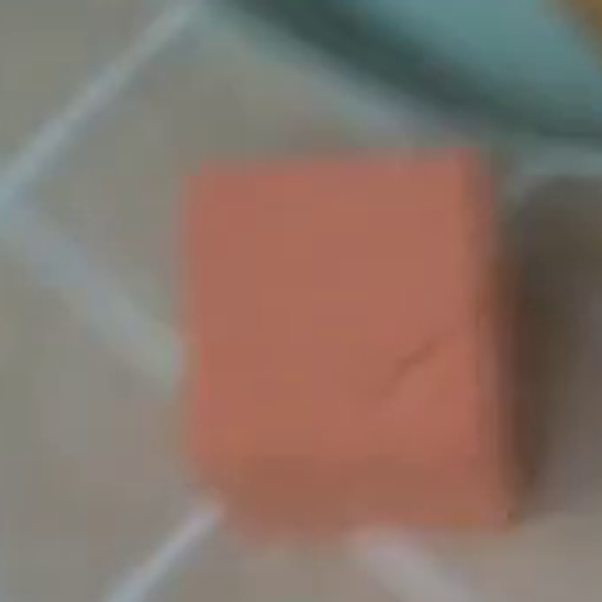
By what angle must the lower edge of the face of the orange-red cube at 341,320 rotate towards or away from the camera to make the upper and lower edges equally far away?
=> Turn it 19 degrees away from the camera.
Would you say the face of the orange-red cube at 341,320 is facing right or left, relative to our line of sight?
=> Left.
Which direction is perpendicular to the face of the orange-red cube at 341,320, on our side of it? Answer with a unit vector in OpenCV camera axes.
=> (-0.15, -0.33, -0.93)
